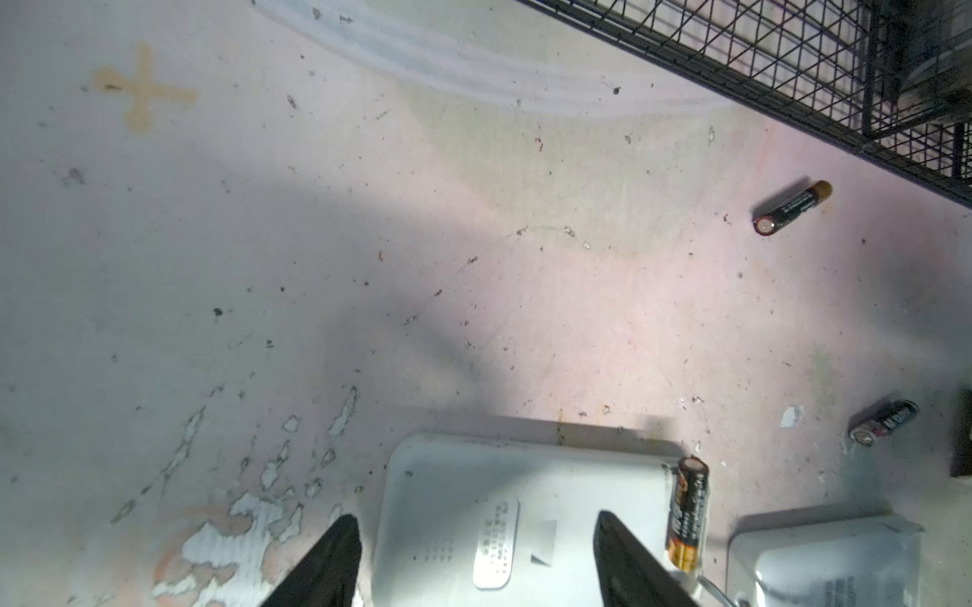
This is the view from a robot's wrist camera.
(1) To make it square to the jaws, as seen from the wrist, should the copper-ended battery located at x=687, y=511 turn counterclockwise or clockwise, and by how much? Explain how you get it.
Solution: Ends: upper x=693, y=456; lower x=680, y=569
Axis, lower to upper (right, down, forward): (0.13, -0.98, 0.11)
Fingers: (-0.05, -0.38, 0.92)
Result: Turn it counterclockwise by 9°
